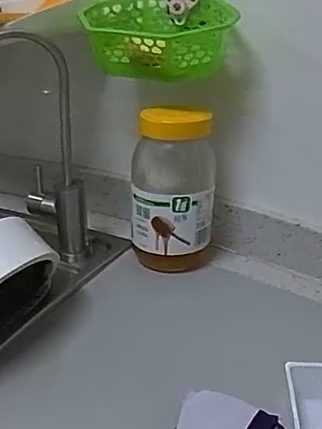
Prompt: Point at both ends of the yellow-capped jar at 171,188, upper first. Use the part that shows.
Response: 170,106 and 174,271

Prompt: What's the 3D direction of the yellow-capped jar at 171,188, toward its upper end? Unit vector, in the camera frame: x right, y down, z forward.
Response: [-0.06, -0.94, -0.32]

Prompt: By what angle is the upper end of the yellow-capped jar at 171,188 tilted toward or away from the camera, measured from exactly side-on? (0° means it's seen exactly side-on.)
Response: Toward the camera by 17°.

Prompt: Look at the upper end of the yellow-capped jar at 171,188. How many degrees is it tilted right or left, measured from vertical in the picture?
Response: Left by 2°.

